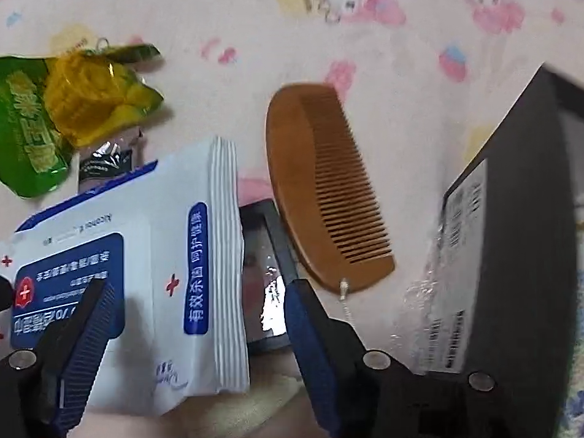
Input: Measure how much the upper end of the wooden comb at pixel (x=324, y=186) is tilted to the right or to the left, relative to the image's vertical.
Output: To the left by 16 deg
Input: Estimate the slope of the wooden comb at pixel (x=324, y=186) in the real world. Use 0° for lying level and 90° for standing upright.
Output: 3 deg
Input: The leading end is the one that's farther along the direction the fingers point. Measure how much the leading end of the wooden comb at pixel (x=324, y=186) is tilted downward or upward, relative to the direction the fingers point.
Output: Upward by 48 deg
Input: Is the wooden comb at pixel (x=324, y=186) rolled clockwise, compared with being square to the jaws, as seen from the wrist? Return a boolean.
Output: False
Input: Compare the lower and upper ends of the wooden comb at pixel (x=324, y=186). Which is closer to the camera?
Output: The lower end
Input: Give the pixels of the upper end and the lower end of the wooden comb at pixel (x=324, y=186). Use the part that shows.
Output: (x=291, y=83) and (x=351, y=291)
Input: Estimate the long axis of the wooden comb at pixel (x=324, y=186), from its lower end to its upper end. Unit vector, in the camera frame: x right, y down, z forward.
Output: [-0.22, -0.92, 0.34]
